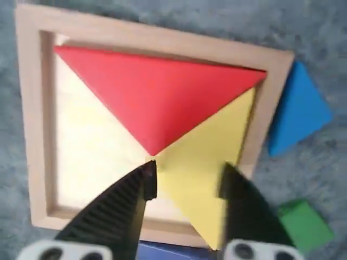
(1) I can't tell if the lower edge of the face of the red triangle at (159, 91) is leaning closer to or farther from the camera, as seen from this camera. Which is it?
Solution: Farther.
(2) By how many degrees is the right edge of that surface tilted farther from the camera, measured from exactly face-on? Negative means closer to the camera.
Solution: -4
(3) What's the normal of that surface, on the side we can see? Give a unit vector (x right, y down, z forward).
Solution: (-0.02, 0.38, -0.92)
